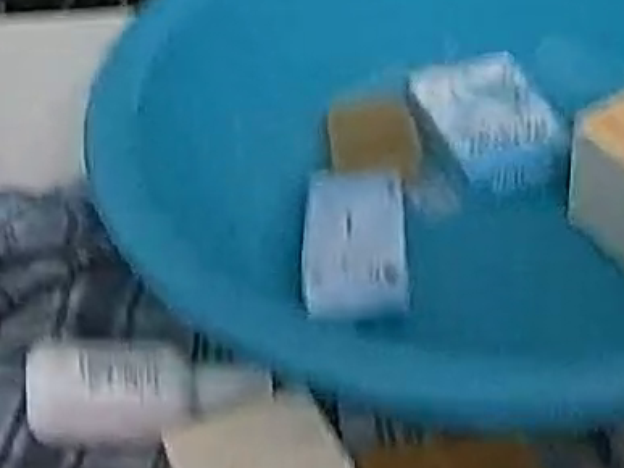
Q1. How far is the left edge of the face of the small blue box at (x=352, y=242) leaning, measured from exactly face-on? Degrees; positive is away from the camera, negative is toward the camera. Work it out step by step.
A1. Normal (right, down, forward): [-0.08, -0.72, -0.69]
Result: 5

